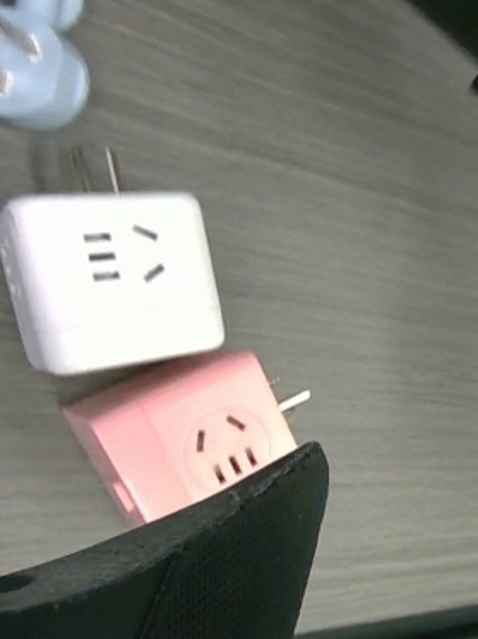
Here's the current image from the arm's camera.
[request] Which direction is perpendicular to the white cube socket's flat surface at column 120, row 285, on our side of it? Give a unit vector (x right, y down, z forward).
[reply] (0.32, -0.01, -0.95)
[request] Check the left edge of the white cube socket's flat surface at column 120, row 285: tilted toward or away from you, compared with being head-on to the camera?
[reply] toward me
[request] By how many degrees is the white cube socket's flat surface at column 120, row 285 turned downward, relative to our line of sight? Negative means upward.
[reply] -3
